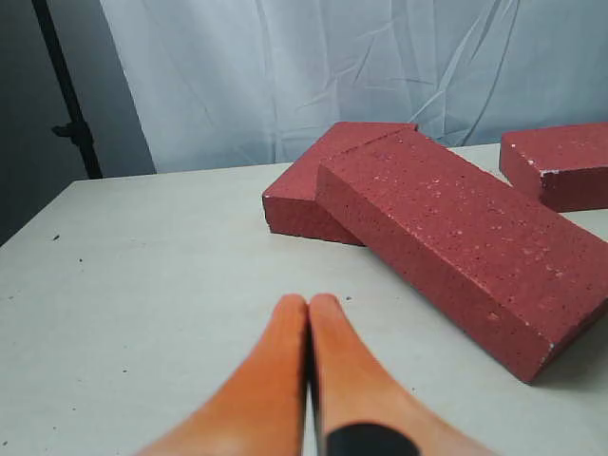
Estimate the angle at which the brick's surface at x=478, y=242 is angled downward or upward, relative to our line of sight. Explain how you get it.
Normal (right, down, forward): (0.05, -0.74, -0.67)
Result: Upward by 49°.
